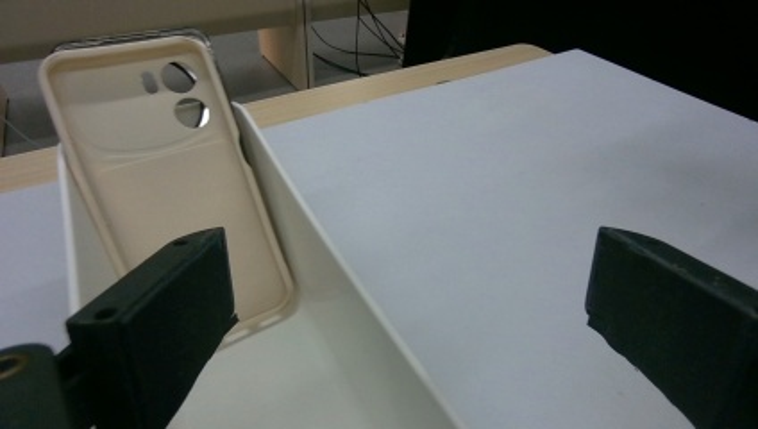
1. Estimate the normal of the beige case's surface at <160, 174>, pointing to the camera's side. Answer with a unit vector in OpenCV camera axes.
[0.41, 0.00, -0.91]
